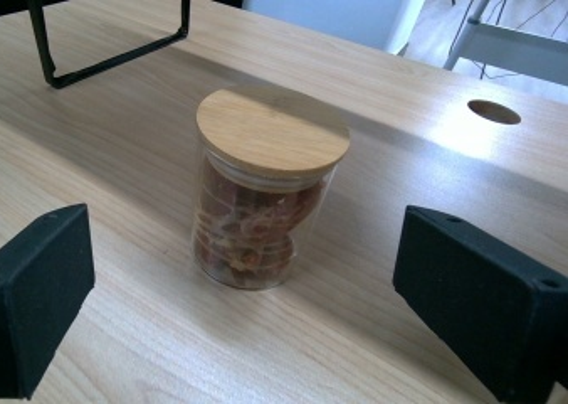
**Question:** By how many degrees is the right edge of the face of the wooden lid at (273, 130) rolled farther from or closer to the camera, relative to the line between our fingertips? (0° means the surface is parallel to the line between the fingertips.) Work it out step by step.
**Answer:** Normal (right, down, forward): [0.22, -0.71, -0.67]
Line between the fingertips: [0.98, 0.01, 0.20]
Result: 4° farther from the camera.

